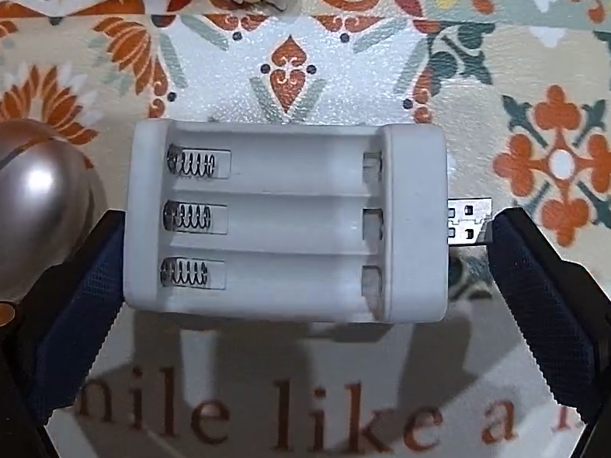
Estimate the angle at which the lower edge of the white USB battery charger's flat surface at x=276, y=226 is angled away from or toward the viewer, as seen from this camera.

4° toward the viewer.

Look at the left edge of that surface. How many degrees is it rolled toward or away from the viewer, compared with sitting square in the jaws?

0°.

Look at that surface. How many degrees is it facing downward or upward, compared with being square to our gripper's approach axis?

36° upward.

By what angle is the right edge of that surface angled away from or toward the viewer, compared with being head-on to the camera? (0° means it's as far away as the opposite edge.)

4° toward the viewer.

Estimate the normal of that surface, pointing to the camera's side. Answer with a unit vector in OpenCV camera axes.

x=-0.02, y=-0.07, z=-1.00

